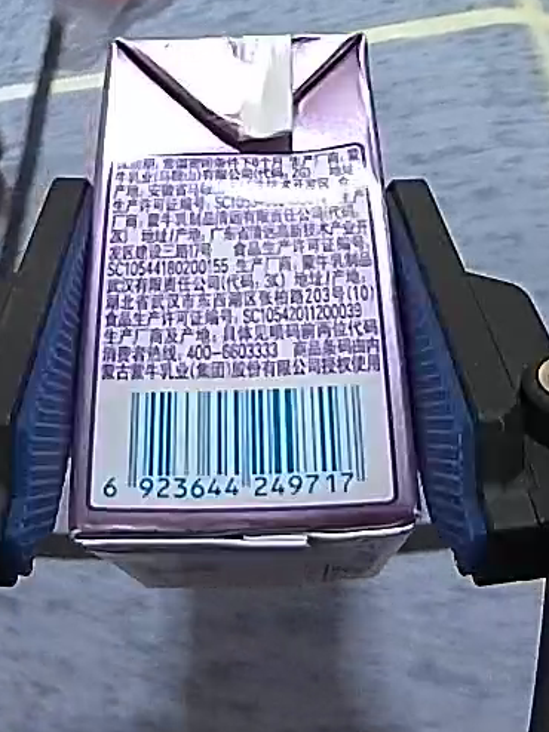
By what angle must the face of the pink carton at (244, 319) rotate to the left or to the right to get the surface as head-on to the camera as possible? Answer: Turn it to the right by 3°.
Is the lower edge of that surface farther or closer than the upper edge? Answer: Closer.
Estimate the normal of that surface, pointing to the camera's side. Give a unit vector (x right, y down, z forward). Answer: x=-0.02, y=-0.33, z=-0.94
